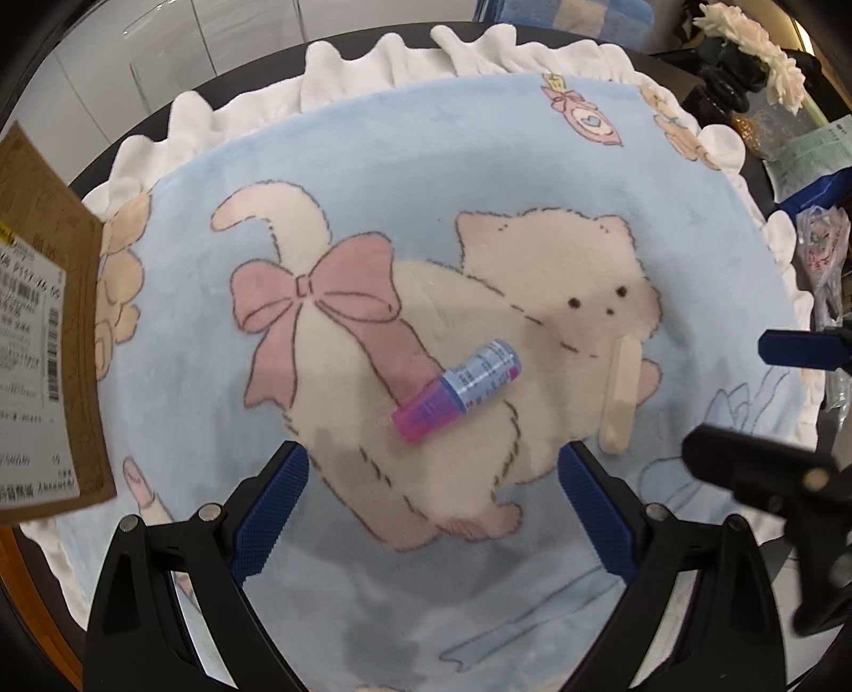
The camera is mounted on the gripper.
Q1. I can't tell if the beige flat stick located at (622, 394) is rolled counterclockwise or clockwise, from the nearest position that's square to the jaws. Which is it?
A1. CW

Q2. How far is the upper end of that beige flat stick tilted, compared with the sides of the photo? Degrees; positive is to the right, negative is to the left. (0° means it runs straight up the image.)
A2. 10

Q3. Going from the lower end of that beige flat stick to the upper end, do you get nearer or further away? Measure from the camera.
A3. further away

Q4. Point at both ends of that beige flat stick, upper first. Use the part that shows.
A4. (631, 335) and (609, 453)

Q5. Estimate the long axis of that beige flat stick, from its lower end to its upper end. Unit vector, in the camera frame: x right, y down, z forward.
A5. x=0.33, y=-0.91, z=0.25

